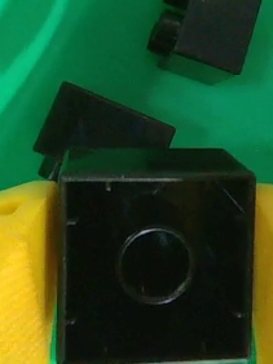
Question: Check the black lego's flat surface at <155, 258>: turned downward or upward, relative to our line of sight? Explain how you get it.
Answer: Normal (right, down, forward): x=0.04, y=0.22, z=-0.97
Result: downward

